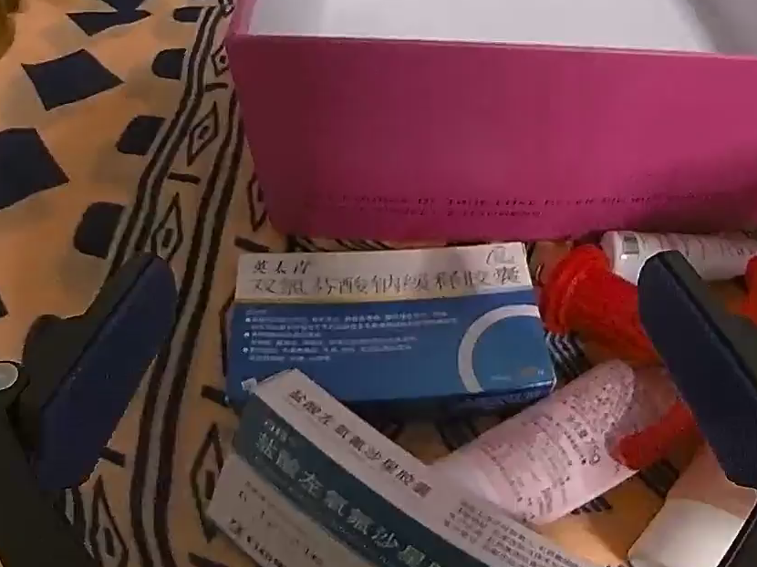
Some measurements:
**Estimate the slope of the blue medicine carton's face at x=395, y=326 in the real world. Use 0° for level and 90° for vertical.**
1°.

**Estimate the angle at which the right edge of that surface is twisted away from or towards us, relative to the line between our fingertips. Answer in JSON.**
{"direction": "away", "degrees": 1}

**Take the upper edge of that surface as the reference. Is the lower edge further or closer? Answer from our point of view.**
Closer.

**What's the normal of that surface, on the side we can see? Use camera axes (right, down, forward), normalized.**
x=-0.01, y=-0.51, z=-0.86

